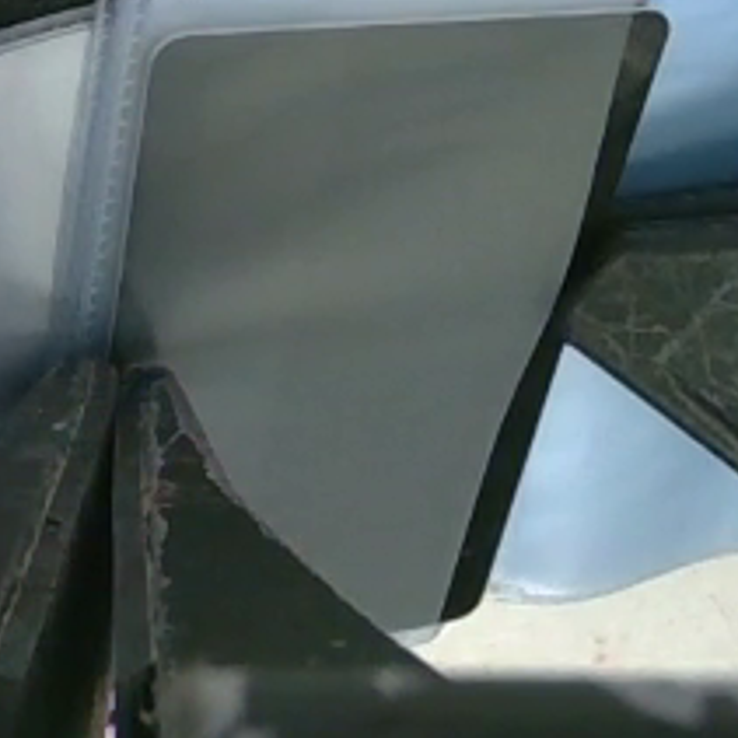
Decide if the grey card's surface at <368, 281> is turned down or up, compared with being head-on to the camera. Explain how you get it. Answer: Normal (right, down, forward): x=0.47, y=0.60, z=-0.65
Result: down
